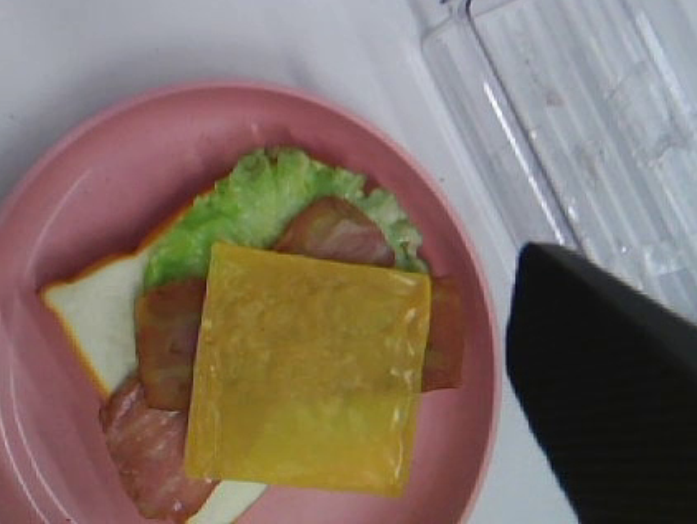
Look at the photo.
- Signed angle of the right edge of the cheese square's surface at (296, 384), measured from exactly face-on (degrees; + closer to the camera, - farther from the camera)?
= -19
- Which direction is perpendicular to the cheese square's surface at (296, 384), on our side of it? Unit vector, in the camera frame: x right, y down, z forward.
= x=0.38, y=0.01, z=-0.93
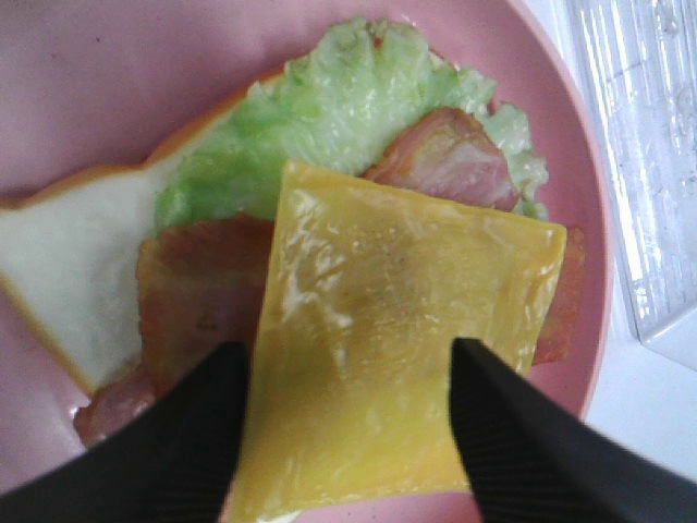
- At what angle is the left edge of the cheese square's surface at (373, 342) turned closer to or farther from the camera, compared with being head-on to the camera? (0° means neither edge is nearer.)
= 29° closer to the camera
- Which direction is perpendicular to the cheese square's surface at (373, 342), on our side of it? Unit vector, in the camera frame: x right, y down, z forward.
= x=0.43, y=0.12, z=-0.90
